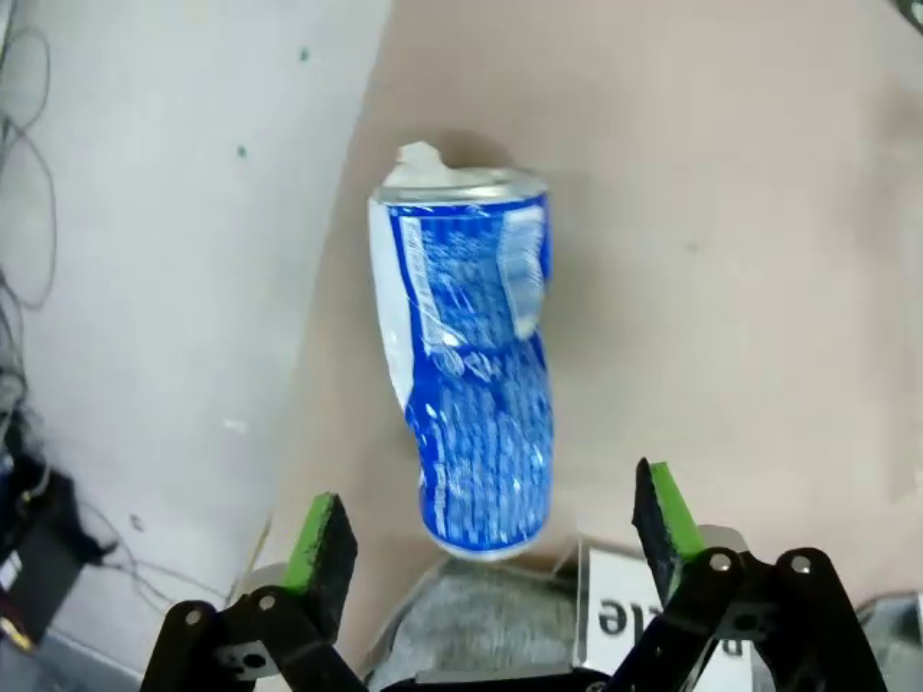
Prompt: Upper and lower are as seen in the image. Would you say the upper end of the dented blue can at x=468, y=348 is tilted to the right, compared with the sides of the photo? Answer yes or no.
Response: No

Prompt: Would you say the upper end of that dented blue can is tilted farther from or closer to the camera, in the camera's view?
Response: Closer

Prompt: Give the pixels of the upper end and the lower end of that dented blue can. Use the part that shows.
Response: x=435, y=139 and x=499, y=558

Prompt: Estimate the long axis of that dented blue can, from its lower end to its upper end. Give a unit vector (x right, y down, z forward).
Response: [-0.14, -0.90, -0.41]

